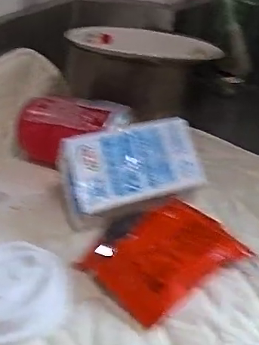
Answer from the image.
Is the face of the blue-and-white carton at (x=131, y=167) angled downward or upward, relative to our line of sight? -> upward
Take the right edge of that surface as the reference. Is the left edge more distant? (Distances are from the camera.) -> no
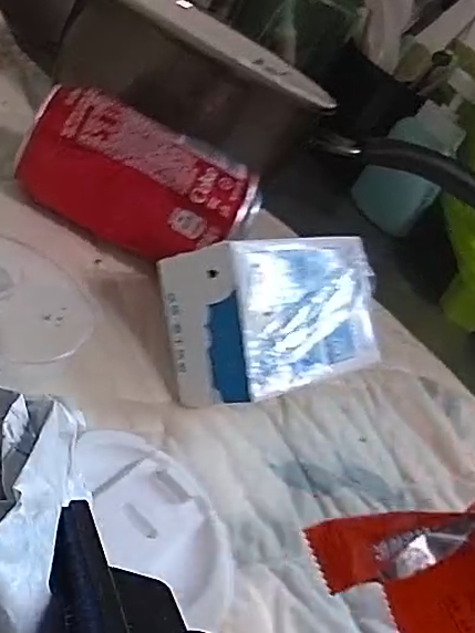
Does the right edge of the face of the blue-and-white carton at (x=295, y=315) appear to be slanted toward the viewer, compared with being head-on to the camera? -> no
